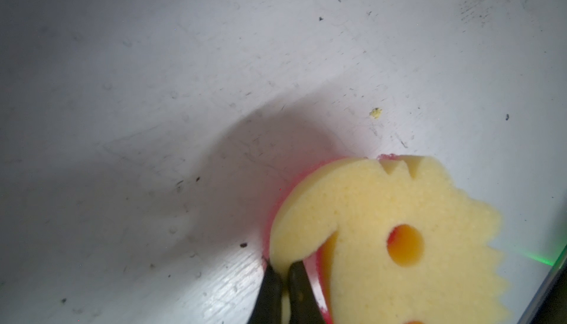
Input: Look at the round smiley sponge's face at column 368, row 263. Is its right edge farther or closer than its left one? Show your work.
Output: Normal (right, down, forward): (0.15, 0.02, -0.99)
Result: Farther
